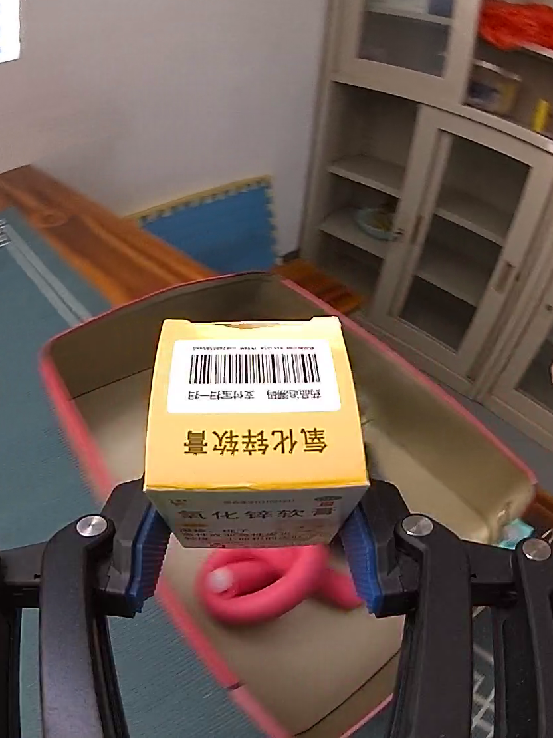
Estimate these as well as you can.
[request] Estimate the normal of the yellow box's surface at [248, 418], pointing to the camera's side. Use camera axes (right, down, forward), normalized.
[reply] [0.06, -0.56, -0.83]
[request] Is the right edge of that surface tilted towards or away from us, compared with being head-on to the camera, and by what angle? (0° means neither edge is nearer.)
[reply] 0 degrees
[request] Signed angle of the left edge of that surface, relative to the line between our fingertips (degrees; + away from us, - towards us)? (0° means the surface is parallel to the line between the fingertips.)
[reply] 0
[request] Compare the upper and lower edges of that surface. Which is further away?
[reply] the upper edge
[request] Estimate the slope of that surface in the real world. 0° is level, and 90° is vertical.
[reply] 11 degrees
